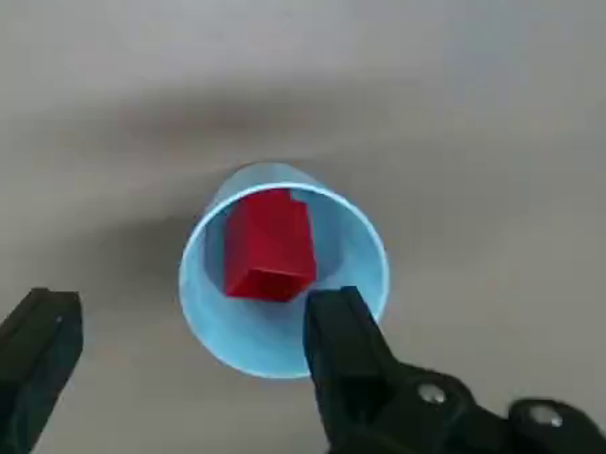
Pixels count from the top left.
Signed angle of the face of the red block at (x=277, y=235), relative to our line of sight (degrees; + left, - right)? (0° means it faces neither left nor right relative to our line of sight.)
-17
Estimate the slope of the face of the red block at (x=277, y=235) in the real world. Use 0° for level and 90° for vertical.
46°
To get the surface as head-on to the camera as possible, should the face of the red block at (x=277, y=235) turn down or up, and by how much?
Turn it down by 26°
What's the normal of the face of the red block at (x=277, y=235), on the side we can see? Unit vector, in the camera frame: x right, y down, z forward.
(0.30, -0.43, -0.85)
